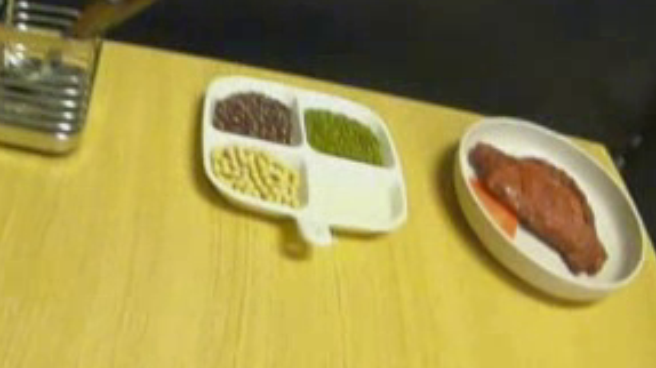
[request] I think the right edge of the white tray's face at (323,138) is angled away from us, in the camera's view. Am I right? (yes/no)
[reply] Yes.
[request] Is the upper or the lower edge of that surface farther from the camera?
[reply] Upper.
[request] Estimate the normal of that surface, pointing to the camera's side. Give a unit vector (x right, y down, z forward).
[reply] (0.33, -0.71, -0.62)
